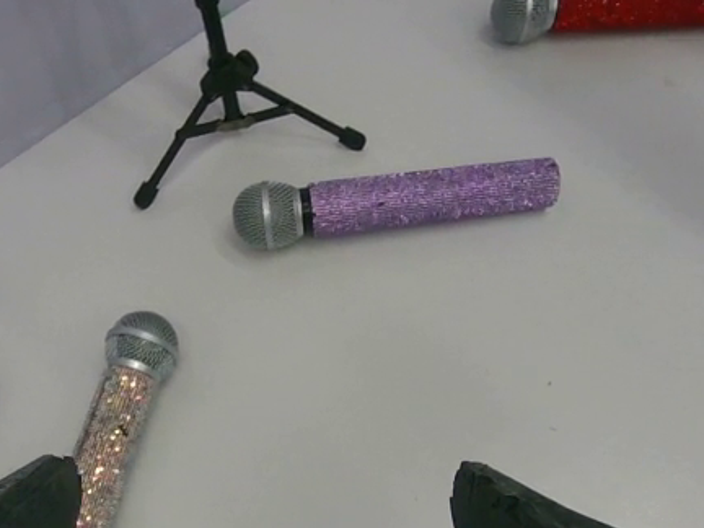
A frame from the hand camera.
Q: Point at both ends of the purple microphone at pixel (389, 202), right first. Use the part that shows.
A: (559, 183) and (233, 220)
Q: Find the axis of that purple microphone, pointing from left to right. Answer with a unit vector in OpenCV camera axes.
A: [0.99, -0.10, 0.13]
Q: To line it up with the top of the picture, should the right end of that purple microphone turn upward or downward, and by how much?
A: Turn it 6° down
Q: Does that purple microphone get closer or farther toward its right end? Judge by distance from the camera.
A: Farther
